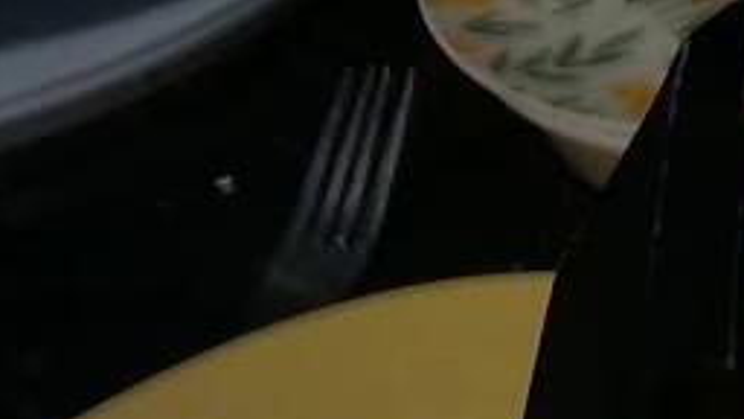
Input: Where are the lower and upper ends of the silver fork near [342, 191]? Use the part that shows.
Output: [293, 329] and [388, 63]
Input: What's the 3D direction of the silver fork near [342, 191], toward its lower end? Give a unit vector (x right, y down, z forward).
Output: x=-0.17, y=0.63, z=-0.76
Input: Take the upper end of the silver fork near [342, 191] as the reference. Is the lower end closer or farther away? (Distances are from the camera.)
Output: Closer.
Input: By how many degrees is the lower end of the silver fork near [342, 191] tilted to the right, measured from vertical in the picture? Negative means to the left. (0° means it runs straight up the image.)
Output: -20
